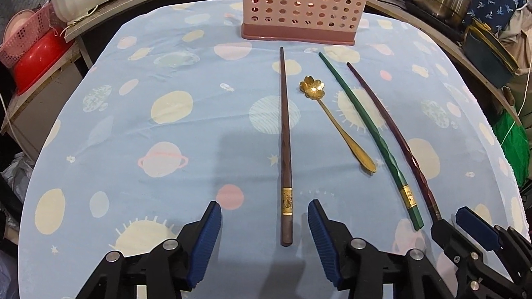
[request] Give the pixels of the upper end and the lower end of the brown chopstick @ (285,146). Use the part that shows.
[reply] (281,47) and (286,246)
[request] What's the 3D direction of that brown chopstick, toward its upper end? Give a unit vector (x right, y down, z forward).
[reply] [0.03, -0.82, 0.57]
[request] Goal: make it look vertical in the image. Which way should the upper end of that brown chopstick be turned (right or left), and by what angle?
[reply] turn it 2 deg right
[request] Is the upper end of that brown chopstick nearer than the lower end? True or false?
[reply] false
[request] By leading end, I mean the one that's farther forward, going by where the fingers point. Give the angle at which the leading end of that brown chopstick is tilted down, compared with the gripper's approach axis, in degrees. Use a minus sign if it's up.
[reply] -40
